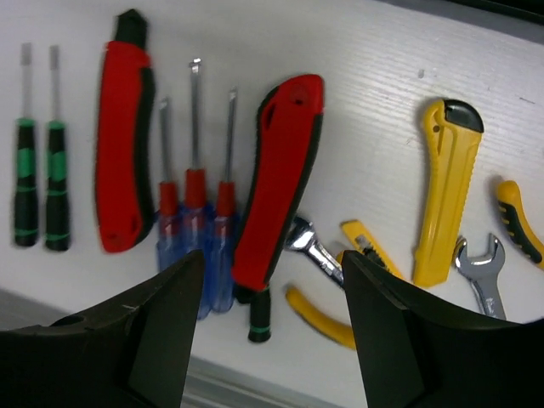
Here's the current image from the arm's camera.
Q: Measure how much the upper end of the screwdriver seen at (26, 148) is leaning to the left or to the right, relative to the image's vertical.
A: 0°
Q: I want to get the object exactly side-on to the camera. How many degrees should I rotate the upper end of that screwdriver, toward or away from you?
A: turn it away from me by 12°
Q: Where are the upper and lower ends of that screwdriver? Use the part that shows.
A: (26, 42) and (25, 247)
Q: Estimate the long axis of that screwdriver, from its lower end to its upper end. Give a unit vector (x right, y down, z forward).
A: [0.20, -0.95, -0.25]
